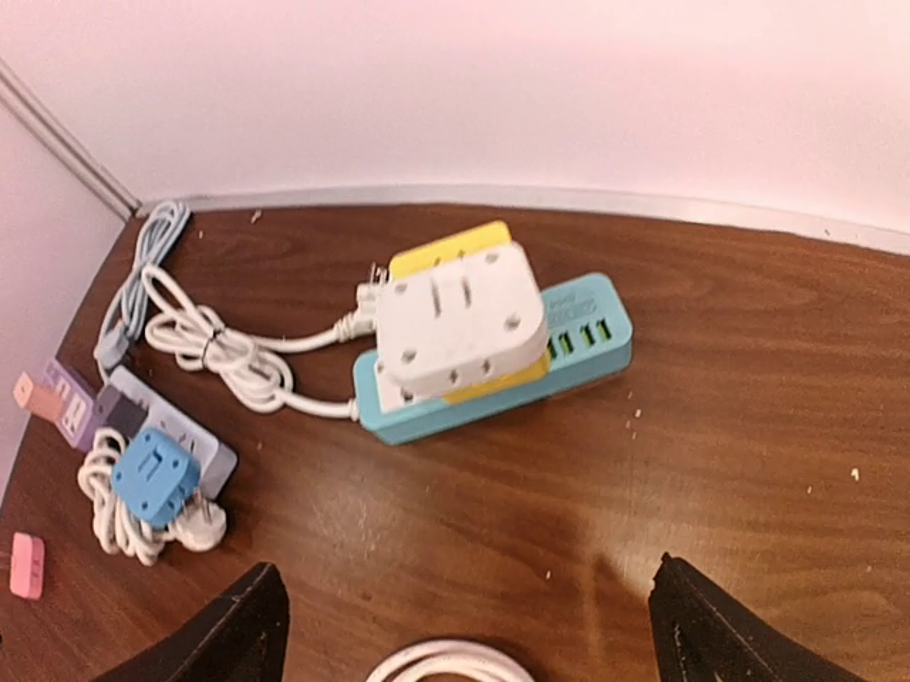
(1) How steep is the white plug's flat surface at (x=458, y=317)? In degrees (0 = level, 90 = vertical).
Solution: 3 deg
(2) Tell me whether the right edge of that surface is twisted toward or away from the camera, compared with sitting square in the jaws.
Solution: Toward
